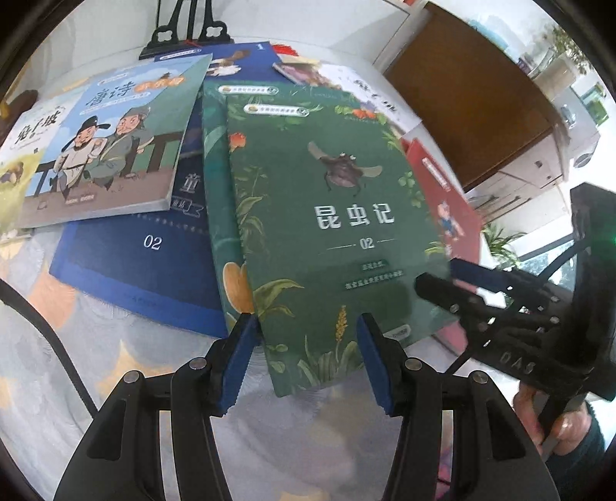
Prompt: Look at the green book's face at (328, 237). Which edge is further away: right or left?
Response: Right

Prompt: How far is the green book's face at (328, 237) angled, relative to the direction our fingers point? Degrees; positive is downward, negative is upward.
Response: -32

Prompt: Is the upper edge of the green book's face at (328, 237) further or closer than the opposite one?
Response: Further

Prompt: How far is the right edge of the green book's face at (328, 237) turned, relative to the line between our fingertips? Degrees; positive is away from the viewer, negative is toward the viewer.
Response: 17

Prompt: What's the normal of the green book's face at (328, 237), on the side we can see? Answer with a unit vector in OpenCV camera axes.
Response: (0.31, -0.29, -0.91)

